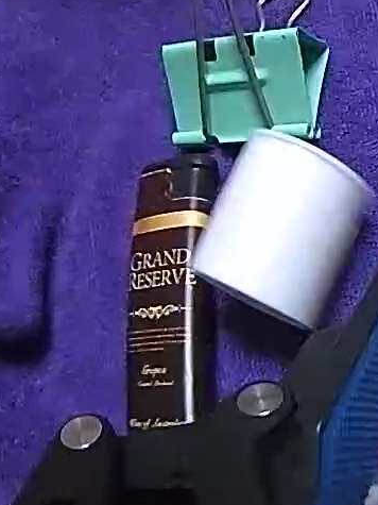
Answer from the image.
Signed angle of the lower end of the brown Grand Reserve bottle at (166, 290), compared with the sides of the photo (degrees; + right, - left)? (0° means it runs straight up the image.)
0
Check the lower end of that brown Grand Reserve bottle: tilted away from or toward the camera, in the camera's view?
toward the camera
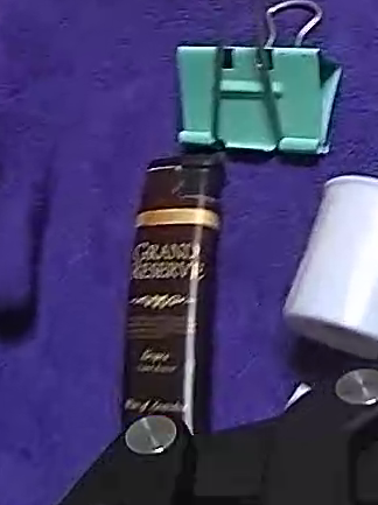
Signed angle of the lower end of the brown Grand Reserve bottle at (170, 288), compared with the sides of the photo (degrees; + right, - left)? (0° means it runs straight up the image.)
-6
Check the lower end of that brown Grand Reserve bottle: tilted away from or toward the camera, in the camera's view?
toward the camera
